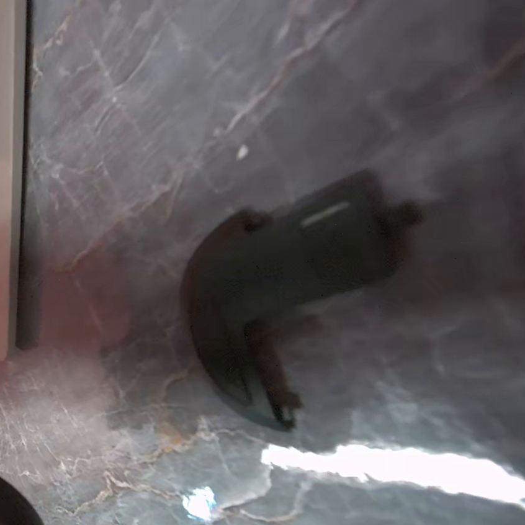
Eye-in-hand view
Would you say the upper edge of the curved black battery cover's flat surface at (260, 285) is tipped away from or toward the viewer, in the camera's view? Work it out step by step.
Normal (right, down, forward): (-0.34, 0.11, -0.93)
Result: Toward the viewer.

